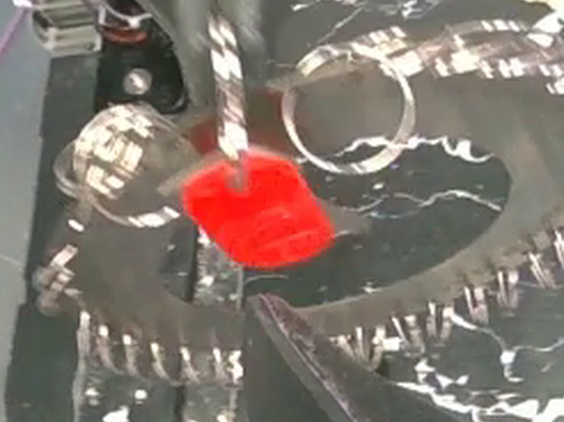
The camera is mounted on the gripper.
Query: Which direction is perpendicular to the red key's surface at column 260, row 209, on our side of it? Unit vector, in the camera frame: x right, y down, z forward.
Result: [0.11, 0.81, -0.58]
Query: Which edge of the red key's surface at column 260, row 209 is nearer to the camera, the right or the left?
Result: The left edge
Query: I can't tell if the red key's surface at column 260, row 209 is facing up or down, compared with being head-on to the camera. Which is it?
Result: Down
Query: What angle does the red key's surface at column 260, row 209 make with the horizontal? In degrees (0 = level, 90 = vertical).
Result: 77 deg
